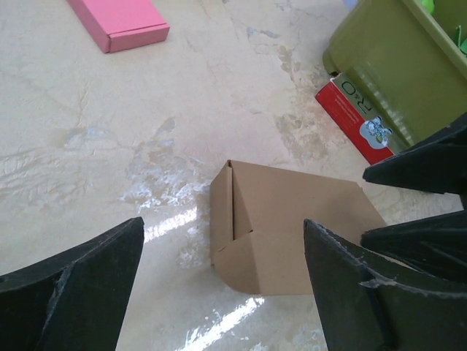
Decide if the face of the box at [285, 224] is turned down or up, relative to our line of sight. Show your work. Normal (right, down, forward): (0.33, -0.70, -0.64)
Result: up
